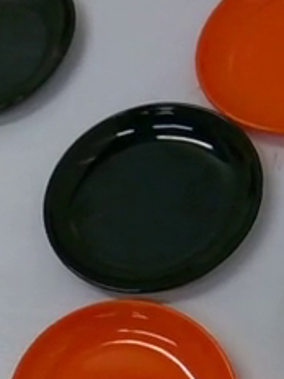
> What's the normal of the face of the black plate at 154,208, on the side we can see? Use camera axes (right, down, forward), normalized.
(-0.15, -0.51, -0.85)
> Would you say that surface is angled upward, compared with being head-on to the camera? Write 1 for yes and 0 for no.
1
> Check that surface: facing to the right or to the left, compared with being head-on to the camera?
left
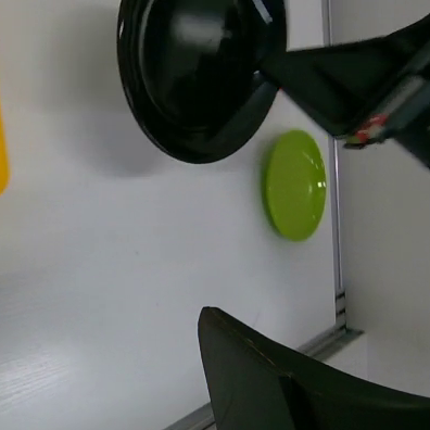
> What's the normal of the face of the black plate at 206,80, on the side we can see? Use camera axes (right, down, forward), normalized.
(0.67, 0.14, -0.73)
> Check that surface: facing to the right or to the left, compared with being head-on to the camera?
right
